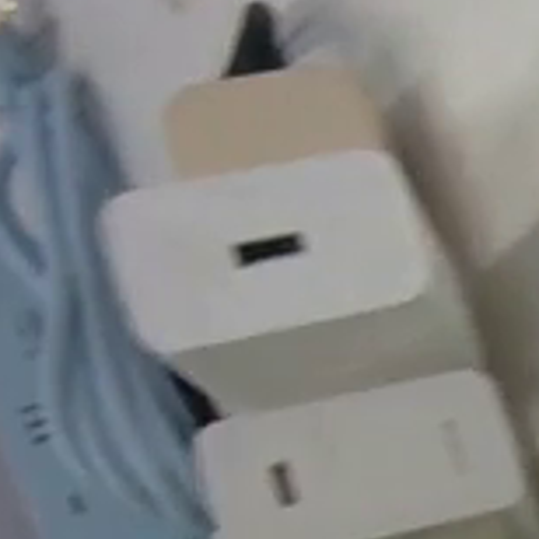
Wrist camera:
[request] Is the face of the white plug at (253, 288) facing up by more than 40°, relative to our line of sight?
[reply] No
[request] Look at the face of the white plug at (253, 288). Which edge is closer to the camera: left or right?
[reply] The right edge
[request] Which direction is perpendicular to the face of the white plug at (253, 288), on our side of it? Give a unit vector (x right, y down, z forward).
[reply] x=-0.33, y=-0.39, z=-0.86
